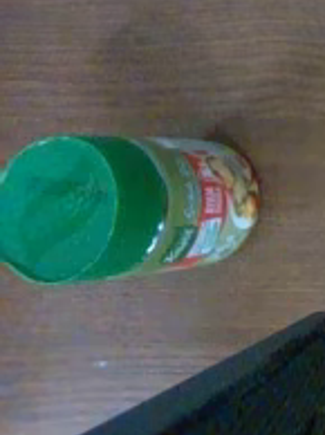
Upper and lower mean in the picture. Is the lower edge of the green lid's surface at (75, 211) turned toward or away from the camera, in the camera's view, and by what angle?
1° toward
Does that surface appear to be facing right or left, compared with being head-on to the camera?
Left
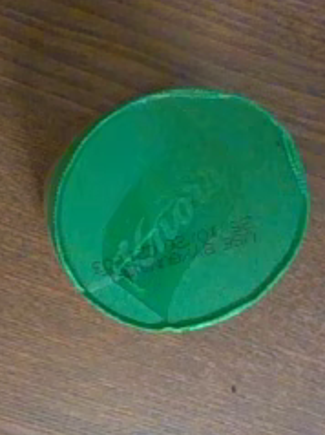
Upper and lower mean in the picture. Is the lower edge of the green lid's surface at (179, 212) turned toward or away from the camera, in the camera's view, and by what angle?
6° away
